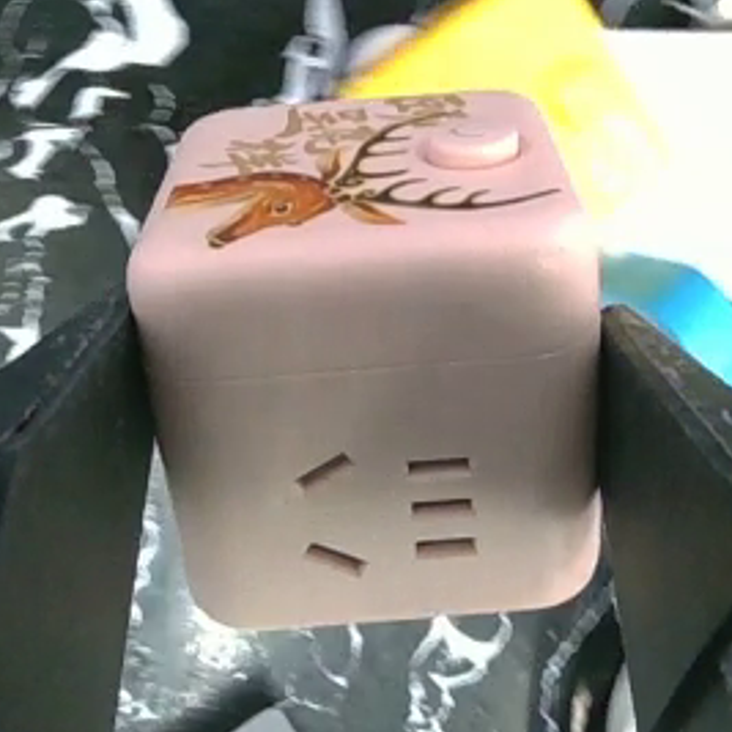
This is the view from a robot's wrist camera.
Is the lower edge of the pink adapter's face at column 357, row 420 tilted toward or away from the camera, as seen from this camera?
Away
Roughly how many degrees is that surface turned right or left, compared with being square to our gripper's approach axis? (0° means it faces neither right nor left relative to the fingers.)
Right by 3°
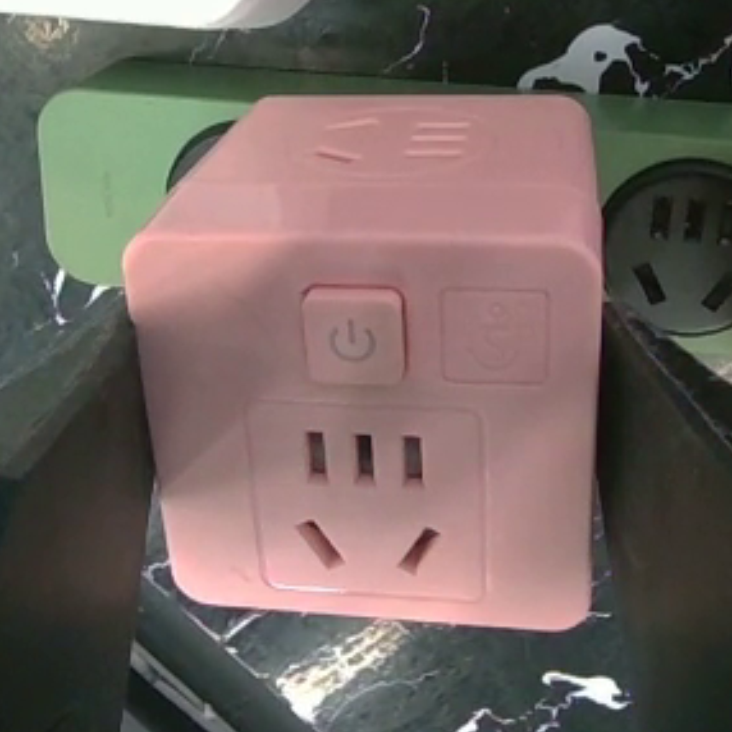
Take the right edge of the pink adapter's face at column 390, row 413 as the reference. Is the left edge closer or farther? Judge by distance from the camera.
Farther
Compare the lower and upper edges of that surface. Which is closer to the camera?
Upper
